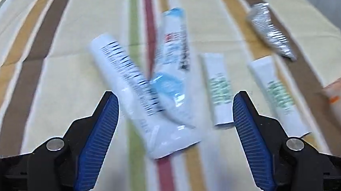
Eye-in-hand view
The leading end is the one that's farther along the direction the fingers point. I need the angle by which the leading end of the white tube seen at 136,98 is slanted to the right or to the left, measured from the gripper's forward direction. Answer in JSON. {"direction": "left", "degrees": 38}
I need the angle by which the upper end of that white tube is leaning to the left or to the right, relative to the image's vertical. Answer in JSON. {"direction": "left", "degrees": 34}
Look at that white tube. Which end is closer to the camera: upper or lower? the lower end
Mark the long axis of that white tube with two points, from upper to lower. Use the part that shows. 97,36 and 178,157
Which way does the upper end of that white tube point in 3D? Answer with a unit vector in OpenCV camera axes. x=-0.55, y=-0.71, z=0.44
